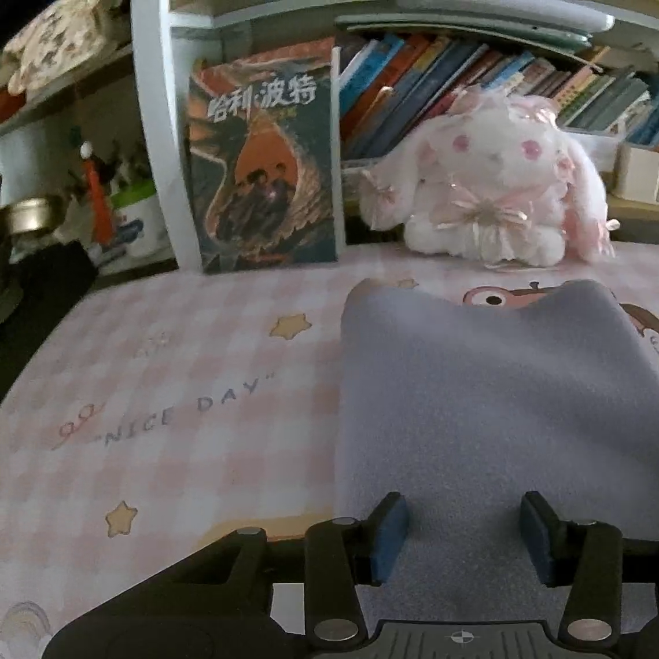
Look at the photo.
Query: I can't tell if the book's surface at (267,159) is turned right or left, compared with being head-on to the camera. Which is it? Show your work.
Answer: Normal (right, down, forward): (-0.31, 0.37, -0.87)
Result: Left.
